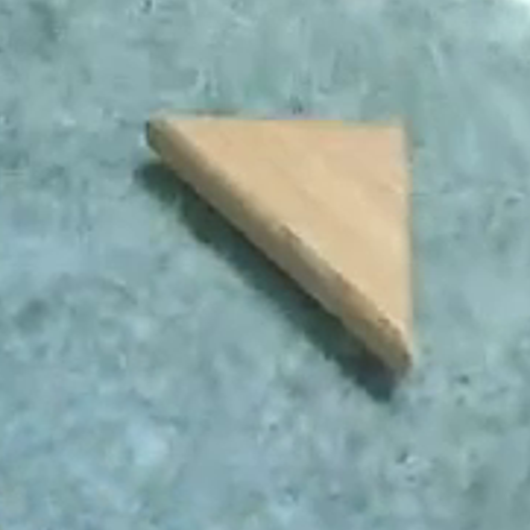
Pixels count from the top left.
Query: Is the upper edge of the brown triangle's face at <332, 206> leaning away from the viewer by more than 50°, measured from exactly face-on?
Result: No
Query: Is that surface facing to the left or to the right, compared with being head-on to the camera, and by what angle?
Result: 8° to the right
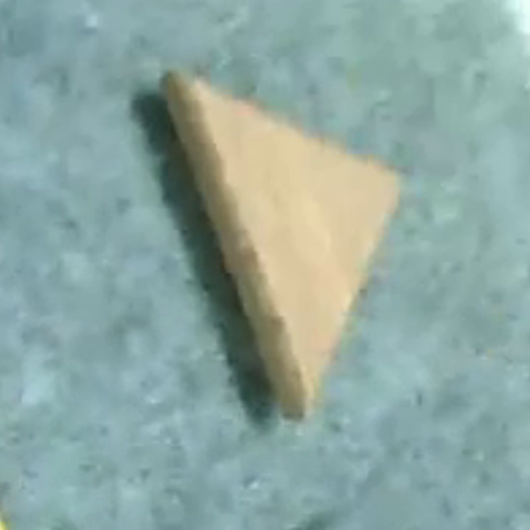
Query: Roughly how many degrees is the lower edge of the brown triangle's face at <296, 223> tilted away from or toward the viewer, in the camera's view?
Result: 7° toward the viewer
